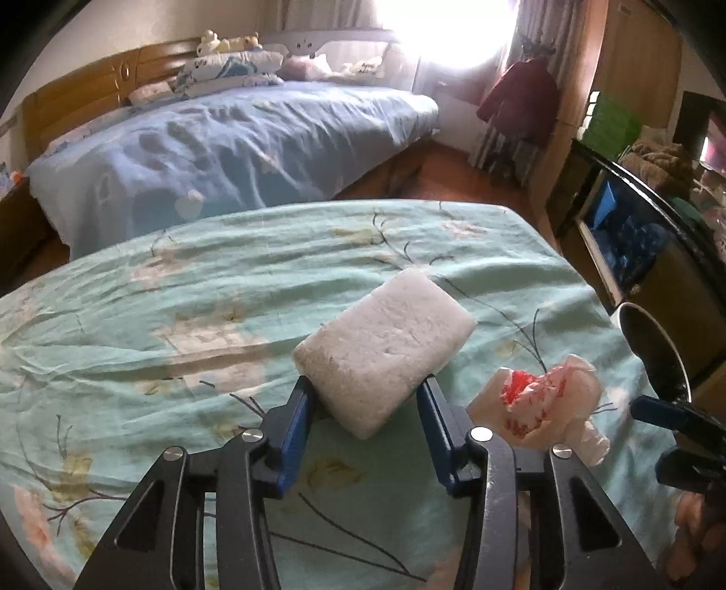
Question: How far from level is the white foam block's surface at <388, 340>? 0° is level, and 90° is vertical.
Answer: 5°.

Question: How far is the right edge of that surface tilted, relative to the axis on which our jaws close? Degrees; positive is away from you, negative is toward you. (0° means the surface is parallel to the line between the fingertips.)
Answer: 4

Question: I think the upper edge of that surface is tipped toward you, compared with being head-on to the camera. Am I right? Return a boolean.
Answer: False

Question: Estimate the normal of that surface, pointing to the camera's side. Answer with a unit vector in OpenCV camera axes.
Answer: x=0.07, y=-0.63, z=-0.77

